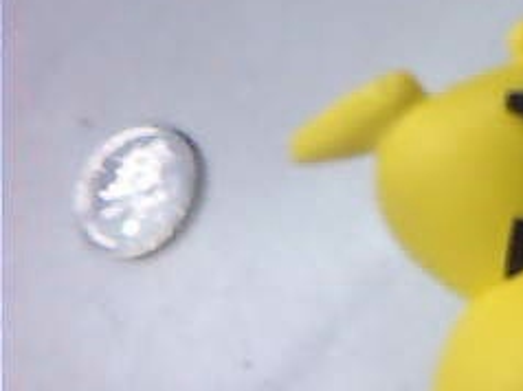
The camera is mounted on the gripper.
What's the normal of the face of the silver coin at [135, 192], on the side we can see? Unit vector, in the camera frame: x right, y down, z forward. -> (-0.61, -0.25, -0.75)
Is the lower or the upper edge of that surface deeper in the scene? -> upper
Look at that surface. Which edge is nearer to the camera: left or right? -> right
